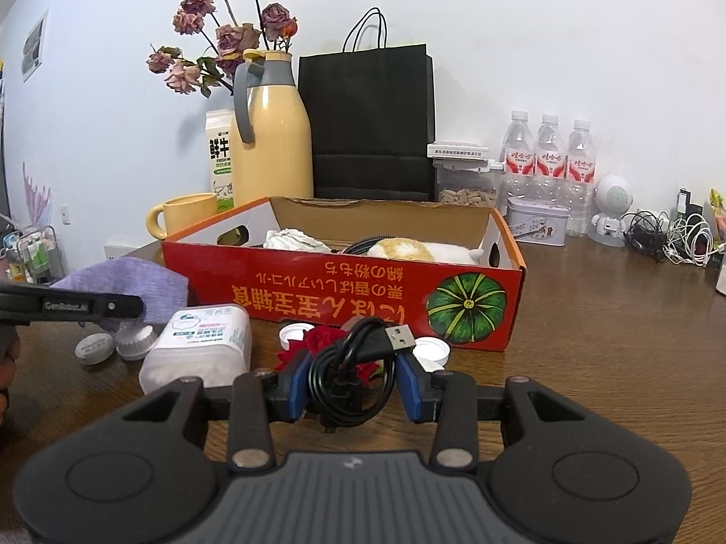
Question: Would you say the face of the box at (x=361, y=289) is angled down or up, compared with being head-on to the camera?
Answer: down

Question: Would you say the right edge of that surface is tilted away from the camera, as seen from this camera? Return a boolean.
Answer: false

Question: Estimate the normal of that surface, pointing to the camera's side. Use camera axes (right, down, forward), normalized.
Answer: x=-0.25, y=0.40, z=-0.88

